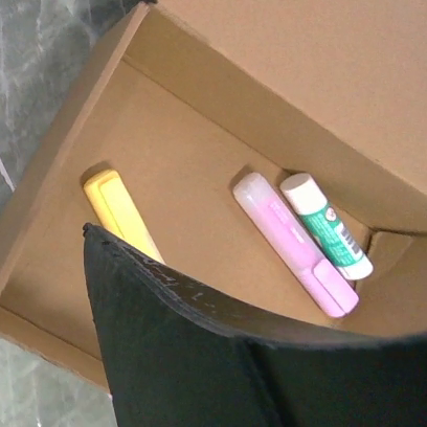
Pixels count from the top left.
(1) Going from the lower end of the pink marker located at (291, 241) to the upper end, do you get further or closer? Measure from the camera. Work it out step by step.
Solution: Ends: upper (242, 178); lower (346, 314)
Axis, lower to upper (right, down, forward): [-0.52, -0.74, -0.43]
Result: closer
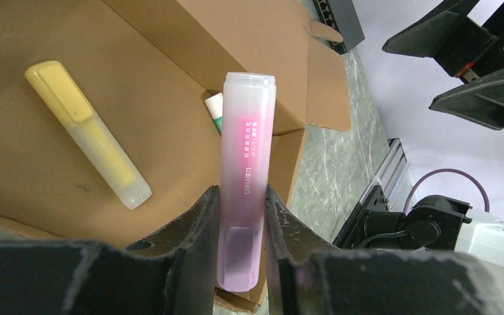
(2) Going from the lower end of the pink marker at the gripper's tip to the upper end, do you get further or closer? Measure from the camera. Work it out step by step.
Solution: Ends: upper (252, 73); lower (237, 291)
Axis, lower to upper (right, down, forward): [0.07, -0.96, -0.27]
Result: closer
